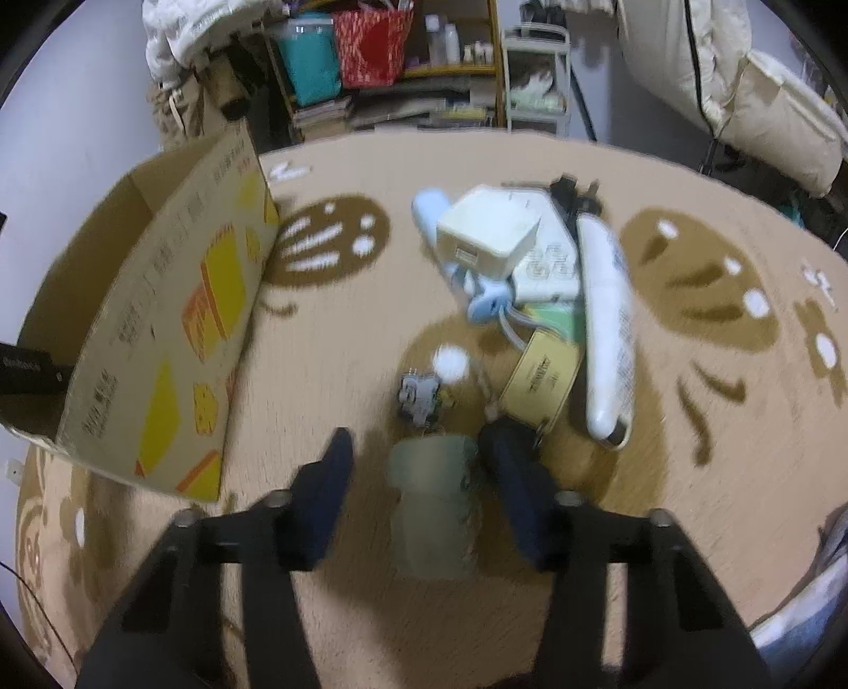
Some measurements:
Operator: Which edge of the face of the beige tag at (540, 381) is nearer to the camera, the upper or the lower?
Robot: lower
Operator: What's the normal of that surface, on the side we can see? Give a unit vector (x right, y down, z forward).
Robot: x=-0.15, y=-0.50, z=-0.85
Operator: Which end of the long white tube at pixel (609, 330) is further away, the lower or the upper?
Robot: upper
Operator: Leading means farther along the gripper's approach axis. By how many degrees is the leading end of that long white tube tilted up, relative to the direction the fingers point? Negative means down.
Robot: 50
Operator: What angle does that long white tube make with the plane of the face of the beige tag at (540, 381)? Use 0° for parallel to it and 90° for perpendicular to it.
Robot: 1 degree
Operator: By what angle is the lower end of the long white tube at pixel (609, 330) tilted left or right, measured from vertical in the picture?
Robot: right by 3 degrees
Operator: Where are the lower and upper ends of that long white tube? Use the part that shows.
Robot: (607, 449) and (594, 211)
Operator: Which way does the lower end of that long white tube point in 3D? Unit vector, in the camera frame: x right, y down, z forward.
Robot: x=-0.24, y=0.87, z=-0.44
